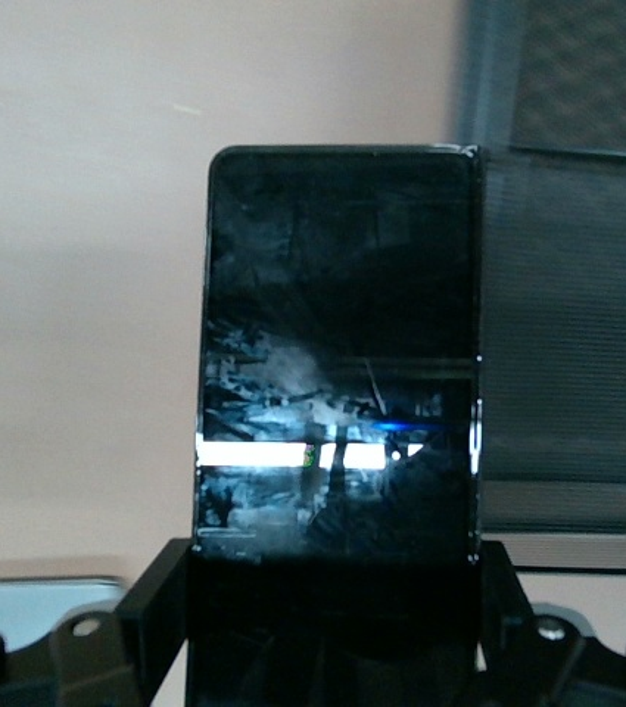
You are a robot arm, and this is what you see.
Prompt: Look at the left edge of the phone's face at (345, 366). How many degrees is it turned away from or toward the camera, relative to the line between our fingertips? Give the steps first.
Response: Normal (right, down, forward): x=-0.16, y=-0.12, z=-0.98
Line between the fingertips: x=0.99, y=-0.01, z=-0.10
Result: 3 deg away from the camera

